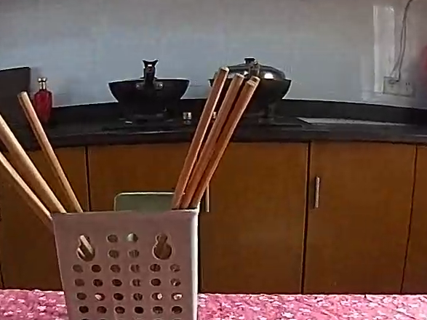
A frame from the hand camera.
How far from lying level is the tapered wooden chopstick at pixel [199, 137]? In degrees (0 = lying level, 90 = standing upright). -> 62 degrees
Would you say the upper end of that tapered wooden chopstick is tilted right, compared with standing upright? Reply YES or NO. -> YES
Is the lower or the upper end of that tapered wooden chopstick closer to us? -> upper
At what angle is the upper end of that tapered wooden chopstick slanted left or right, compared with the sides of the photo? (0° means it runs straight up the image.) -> 20 degrees right
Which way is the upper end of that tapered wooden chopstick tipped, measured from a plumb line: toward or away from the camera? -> toward
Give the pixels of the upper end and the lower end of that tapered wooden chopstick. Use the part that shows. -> [225, 66] and [174, 209]
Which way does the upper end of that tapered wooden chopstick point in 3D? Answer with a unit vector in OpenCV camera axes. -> (0.31, -0.82, -0.48)
